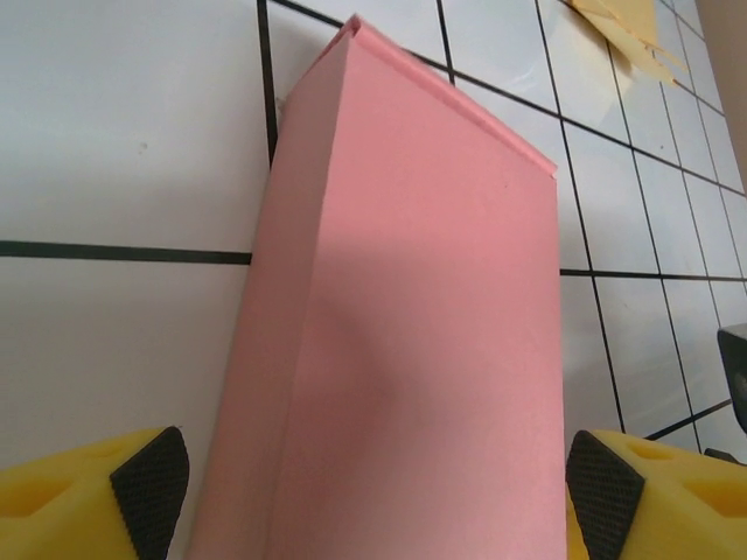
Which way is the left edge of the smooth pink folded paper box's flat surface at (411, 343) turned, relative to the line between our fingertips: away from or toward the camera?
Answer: toward
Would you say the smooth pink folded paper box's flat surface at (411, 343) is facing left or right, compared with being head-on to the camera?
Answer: right
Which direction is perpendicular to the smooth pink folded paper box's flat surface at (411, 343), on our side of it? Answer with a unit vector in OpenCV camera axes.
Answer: [0.61, -0.19, -0.77]
